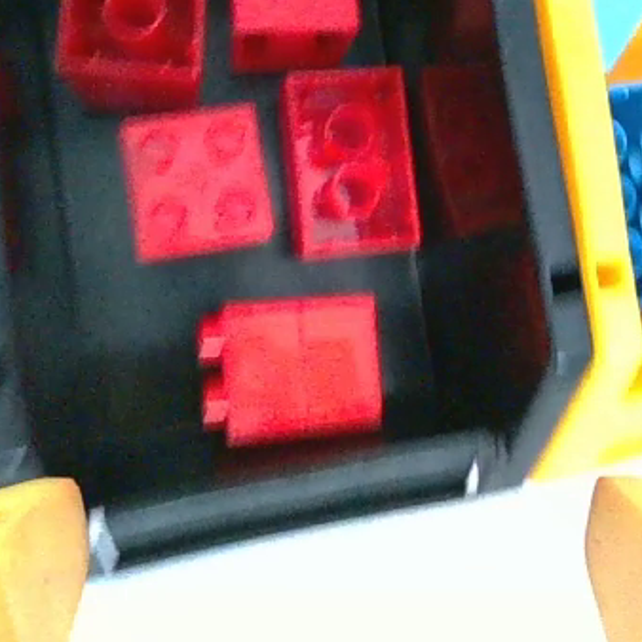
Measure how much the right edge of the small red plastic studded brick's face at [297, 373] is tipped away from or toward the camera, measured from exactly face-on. away by 8 degrees
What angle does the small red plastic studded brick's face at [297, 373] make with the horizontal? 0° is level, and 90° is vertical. 2 degrees
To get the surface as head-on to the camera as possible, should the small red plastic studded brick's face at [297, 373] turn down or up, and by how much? turn it up by 7 degrees
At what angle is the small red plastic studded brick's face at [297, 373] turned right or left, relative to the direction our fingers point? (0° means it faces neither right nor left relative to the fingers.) right by 12 degrees
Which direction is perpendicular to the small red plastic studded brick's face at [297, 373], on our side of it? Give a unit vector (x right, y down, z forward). (0.17, 0.05, -0.98)
